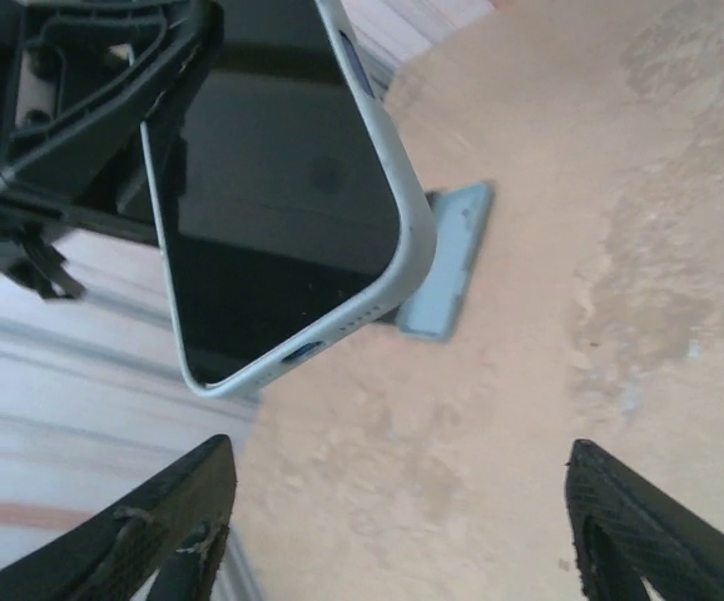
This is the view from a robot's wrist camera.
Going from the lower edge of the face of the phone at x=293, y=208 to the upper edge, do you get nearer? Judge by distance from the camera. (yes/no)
No

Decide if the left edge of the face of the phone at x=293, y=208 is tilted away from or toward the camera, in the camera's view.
Away

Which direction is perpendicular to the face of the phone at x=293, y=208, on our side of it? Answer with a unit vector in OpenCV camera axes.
x=-0.63, y=-0.15, z=-0.76

